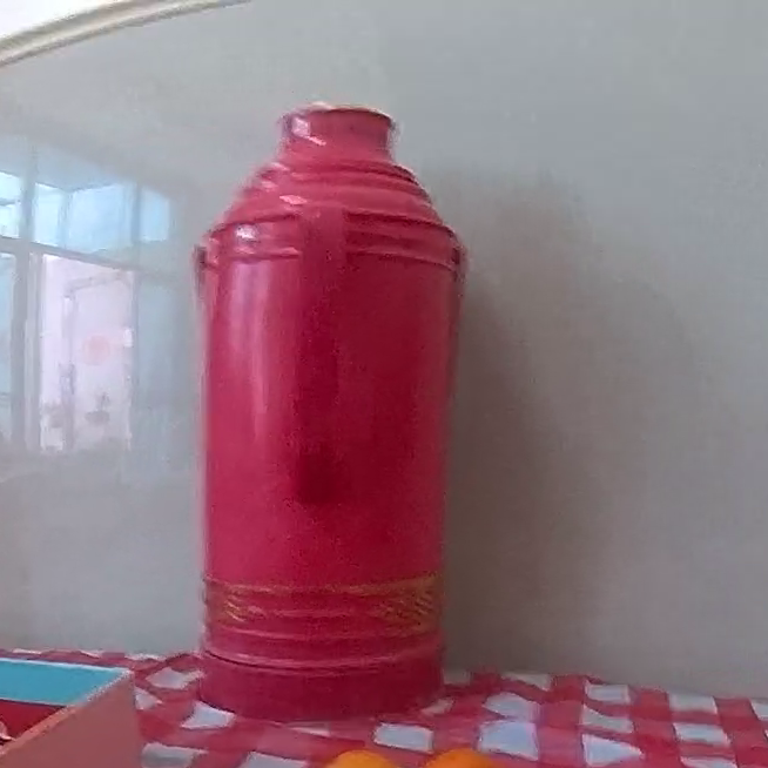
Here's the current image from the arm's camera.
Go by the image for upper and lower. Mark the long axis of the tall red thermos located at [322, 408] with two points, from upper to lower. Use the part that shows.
[340, 104] and [317, 719]

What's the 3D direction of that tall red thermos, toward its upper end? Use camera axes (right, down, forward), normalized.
(0.04, -1.00, 0.02)

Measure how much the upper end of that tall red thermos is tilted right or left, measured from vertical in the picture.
Right by 2 degrees

